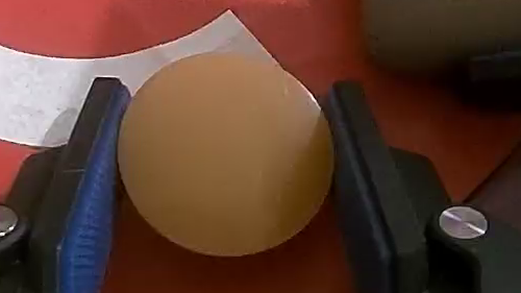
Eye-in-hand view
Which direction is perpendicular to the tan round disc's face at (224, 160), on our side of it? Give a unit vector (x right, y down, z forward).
(0.08, -0.16, -0.98)
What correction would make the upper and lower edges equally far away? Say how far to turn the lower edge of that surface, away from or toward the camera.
Turn it away from the camera by 8°.
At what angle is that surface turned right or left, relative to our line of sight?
Right by 2°.
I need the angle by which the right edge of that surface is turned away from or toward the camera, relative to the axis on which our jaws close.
Away from the camera by 1°.
